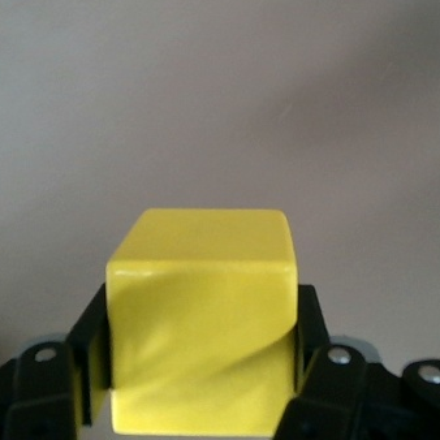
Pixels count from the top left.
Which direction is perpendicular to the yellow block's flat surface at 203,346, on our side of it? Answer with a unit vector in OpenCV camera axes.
[-0.08, 0.29, -0.95]
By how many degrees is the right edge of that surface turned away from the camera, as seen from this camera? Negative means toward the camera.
-7
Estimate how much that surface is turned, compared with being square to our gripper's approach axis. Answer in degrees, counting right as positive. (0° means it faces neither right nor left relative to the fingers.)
-3
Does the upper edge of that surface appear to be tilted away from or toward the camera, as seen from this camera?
toward
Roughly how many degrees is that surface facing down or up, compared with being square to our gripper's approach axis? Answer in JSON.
{"direction": "none", "degrees": 0}
